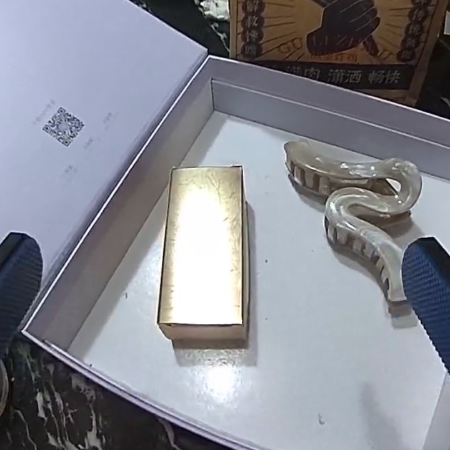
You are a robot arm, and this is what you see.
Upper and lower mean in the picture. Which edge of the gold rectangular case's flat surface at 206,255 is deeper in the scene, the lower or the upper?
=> upper
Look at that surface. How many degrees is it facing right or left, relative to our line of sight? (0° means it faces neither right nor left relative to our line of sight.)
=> 5 deg left
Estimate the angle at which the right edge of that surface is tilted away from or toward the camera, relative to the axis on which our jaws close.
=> 4 deg toward
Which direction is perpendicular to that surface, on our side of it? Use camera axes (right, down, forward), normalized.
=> x=-0.05, y=-0.46, z=-0.89
